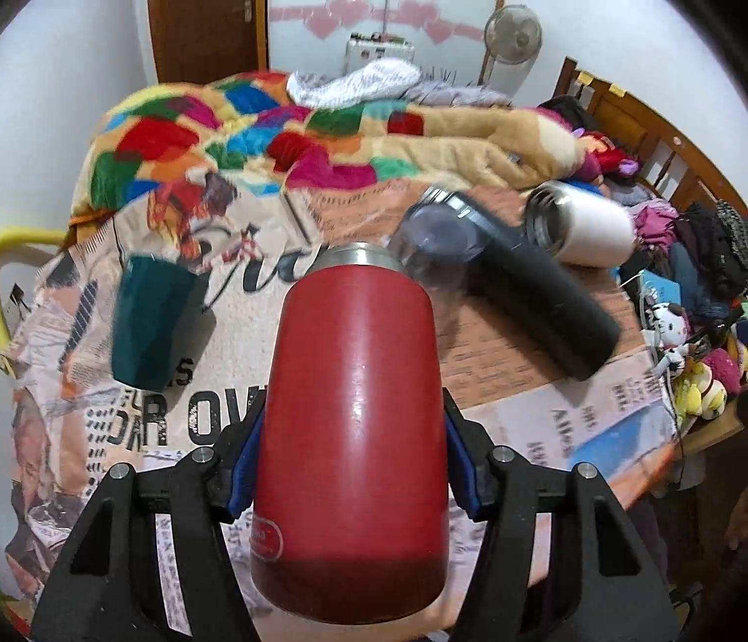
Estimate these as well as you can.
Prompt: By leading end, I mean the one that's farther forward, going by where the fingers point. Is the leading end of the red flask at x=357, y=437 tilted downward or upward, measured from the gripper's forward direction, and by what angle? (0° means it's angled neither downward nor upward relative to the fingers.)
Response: Up by 42°

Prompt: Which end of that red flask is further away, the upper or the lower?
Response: Upper

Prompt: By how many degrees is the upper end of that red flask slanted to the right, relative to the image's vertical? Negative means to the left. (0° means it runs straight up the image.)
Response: 2

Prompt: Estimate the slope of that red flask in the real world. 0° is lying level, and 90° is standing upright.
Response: 3°

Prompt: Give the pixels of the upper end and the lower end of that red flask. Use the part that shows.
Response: x=362, y=243 and x=350, y=624

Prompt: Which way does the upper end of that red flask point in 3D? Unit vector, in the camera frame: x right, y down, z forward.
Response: [0.00, -0.84, 0.54]

